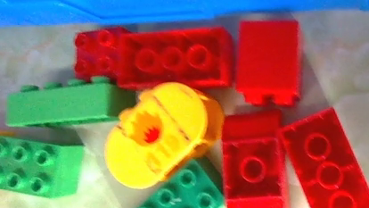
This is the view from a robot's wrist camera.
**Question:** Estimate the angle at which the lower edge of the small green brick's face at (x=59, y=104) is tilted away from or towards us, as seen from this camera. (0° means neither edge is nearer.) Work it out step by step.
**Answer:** Normal (right, down, forward): [-0.42, -0.10, -0.90]
Result: 8 deg towards

